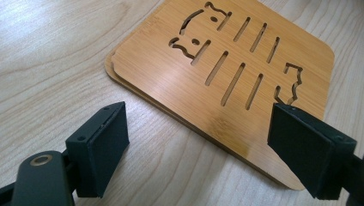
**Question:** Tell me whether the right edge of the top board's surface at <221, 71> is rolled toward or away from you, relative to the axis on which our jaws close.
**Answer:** Away

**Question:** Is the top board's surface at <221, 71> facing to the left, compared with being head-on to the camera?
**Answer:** No

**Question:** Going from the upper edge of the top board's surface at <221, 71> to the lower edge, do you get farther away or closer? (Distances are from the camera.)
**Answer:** Closer

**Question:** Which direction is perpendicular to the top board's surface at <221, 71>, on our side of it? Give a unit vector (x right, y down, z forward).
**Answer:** x=0.23, y=-0.40, z=-0.89

